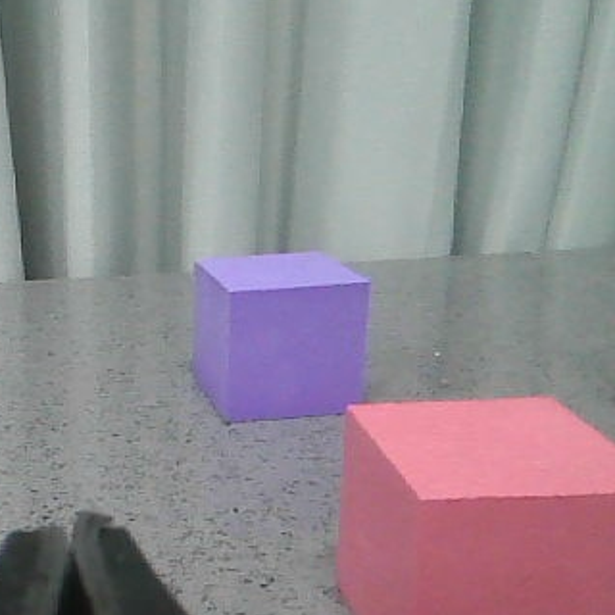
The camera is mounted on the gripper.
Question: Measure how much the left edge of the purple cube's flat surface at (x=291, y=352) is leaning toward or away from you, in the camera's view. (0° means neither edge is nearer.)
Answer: Toward by 20°

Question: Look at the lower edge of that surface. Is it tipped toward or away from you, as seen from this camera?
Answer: Away

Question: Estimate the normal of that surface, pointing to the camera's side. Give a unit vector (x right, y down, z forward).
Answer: x=0.34, y=0.28, z=-0.90

